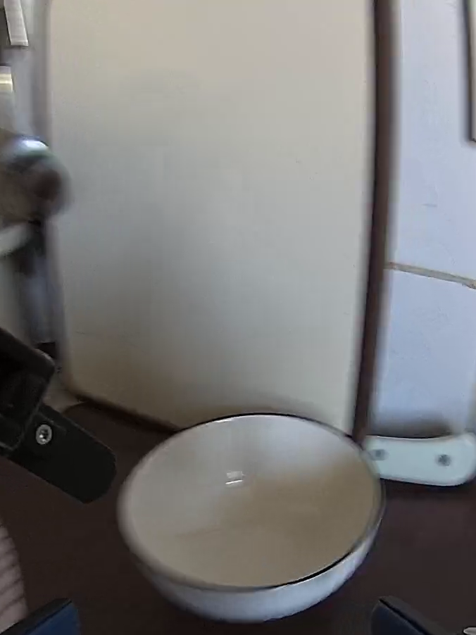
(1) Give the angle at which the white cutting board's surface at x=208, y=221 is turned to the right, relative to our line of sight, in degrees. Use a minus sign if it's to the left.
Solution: -40
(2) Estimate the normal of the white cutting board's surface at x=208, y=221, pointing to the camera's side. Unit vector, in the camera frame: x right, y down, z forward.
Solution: x=-0.60, y=0.20, z=-0.78
